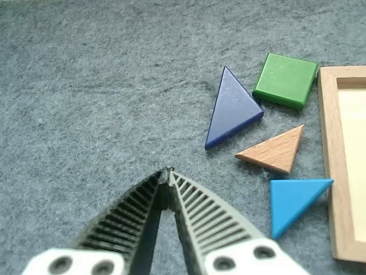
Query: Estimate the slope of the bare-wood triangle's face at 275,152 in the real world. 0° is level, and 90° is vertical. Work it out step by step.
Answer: Normal (right, down, forward): (-0.19, -0.36, -0.91)
Up: (-0.20, -0.36, -0.91)
Result: 1°.
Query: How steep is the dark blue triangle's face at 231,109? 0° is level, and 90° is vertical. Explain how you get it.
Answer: Normal (right, down, forward): (-0.18, -0.36, -0.92)
Up: (-0.20, -0.36, -0.91)
Result: 1°.
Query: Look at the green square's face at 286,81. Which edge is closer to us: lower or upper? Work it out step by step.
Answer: Normal (right, down, forward): (-0.19, -0.36, -0.91)
Result: Lower.
